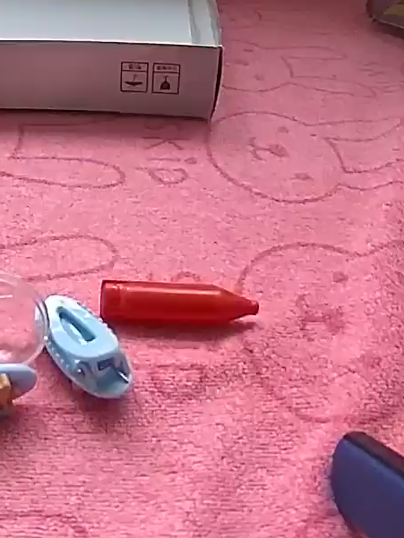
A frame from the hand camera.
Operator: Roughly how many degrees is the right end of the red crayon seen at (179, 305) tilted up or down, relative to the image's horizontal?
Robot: 4° down.
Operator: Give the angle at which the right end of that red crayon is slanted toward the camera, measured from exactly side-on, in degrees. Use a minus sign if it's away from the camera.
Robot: -4
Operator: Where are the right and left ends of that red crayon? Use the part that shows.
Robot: (258, 310) and (99, 300)
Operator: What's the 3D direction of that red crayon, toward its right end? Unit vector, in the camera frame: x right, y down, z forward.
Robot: [0.99, 0.06, 0.10]
